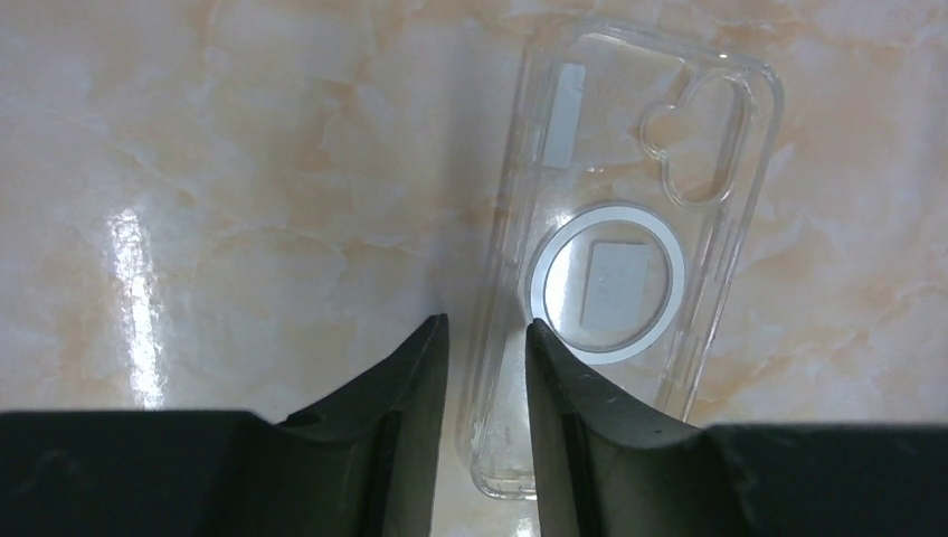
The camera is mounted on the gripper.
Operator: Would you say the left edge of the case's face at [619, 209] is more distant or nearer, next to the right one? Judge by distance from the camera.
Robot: nearer
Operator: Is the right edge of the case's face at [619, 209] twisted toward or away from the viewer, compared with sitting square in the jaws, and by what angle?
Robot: 12° away from the viewer
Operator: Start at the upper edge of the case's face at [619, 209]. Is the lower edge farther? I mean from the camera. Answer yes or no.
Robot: yes
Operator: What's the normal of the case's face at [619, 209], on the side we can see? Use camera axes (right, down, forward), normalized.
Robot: x=0.19, y=0.24, z=-0.95
